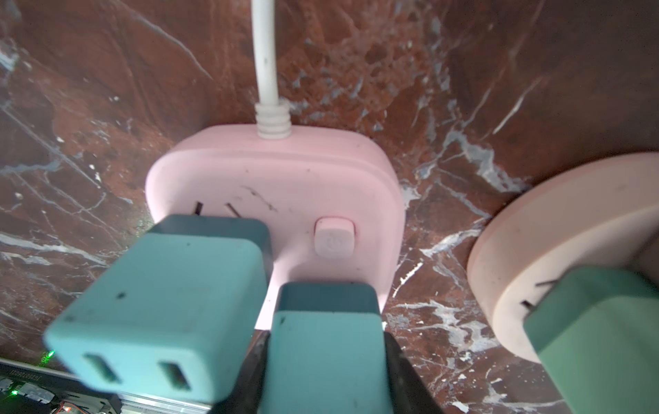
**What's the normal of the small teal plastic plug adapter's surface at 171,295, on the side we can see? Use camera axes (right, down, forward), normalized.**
[0.09, -0.82, -0.56]

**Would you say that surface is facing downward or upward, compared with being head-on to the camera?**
Up

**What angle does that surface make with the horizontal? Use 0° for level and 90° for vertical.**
90°

